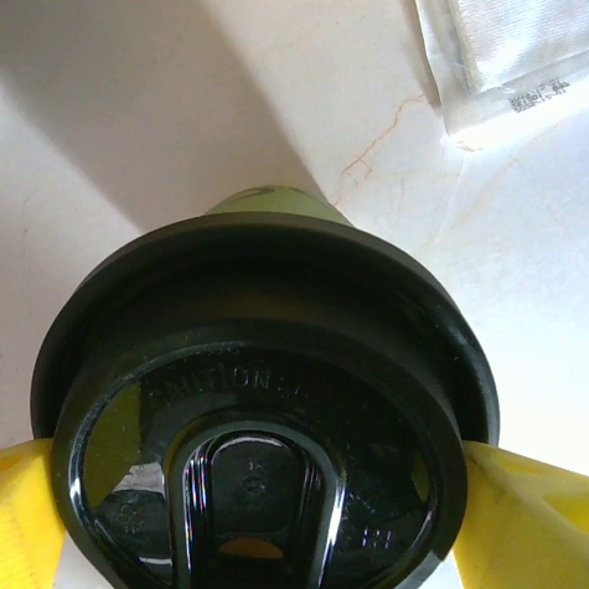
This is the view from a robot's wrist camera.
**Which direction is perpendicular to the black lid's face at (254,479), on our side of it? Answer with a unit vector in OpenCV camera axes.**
[0.03, 0.40, -0.92]

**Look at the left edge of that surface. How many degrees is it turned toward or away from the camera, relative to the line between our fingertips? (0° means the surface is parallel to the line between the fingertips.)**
away by 2°

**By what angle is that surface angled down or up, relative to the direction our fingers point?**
up by 4°

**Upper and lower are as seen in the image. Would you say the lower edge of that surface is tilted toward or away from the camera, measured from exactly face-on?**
away

